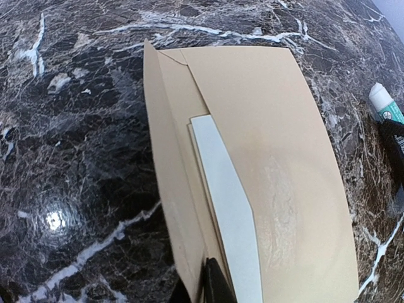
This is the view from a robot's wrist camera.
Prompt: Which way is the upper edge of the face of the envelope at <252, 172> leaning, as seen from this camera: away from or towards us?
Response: Away.

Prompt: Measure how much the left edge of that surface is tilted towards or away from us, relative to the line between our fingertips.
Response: 13° towards.

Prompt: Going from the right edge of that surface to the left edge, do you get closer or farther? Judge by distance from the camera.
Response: Closer.

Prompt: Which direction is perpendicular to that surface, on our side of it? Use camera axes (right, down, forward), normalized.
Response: (0.23, -0.26, -0.94)

